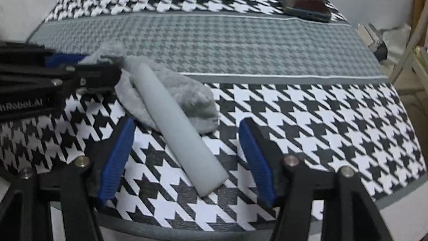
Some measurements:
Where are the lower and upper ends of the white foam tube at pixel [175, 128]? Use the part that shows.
[217, 188] and [136, 66]
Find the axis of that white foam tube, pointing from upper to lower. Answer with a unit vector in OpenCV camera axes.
(0.59, 0.75, -0.31)
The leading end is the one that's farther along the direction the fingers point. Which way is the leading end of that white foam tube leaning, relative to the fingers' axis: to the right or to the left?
left
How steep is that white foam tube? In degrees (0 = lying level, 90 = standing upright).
6 degrees
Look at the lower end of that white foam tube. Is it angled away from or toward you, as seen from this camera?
toward
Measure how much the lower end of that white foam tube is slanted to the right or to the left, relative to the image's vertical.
right by 34 degrees
